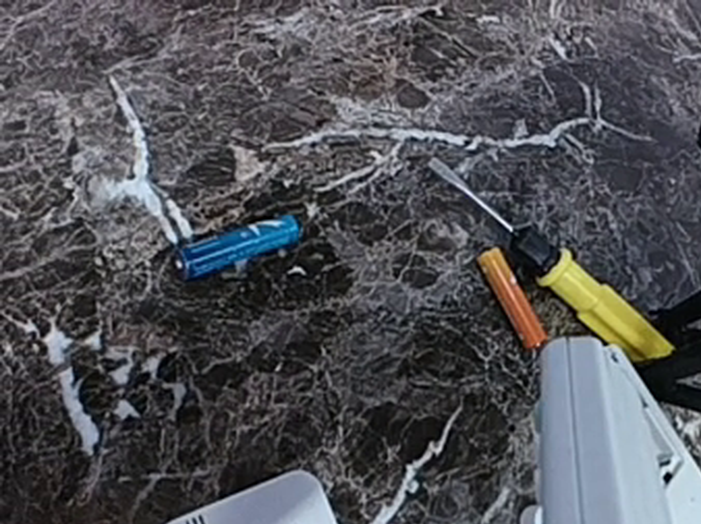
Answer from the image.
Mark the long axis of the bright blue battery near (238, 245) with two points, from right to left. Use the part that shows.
(300, 226) and (177, 267)

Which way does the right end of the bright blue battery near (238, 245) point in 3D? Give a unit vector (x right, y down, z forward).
[0.83, -0.25, 0.50]

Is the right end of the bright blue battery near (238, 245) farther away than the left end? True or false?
True.

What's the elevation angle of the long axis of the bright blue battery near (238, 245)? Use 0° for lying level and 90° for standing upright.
1 degree.

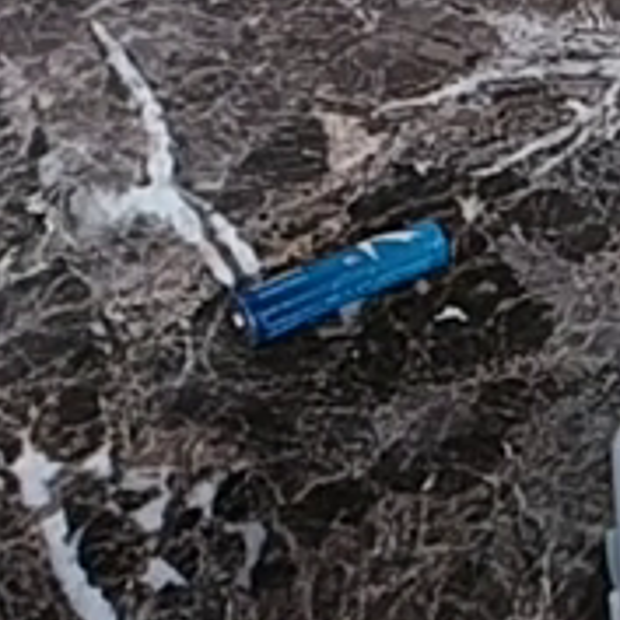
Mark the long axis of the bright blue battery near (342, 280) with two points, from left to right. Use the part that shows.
(239, 327) and (446, 236)

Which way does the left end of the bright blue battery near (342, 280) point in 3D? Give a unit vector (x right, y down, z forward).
[-0.87, 0.37, -0.32]

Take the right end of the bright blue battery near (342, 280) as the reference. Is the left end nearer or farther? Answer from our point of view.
Nearer.

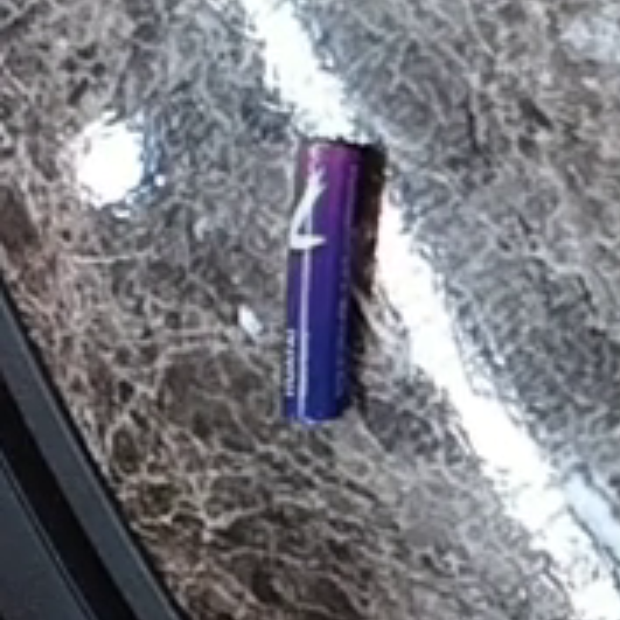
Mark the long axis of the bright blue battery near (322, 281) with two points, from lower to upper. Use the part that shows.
(317, 422) and (333, 141)

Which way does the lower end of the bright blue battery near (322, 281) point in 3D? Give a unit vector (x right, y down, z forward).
[-0.03, 1.00, 0.09]

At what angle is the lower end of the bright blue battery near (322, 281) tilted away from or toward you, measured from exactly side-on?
Away by 4 degrees.

